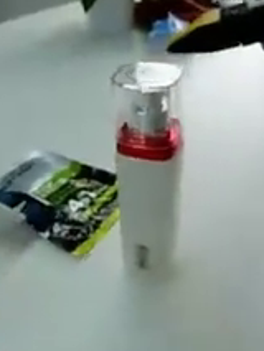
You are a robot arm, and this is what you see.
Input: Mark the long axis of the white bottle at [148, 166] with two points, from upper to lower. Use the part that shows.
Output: [146, 63] and [149, 269]
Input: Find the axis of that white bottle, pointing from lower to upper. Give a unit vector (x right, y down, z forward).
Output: [-0.03, -0.86, -0.51]
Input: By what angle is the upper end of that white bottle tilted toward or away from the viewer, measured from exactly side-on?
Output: Toward by 32 deg.
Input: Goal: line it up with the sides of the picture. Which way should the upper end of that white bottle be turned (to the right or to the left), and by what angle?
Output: Turn it right by 1 deg.
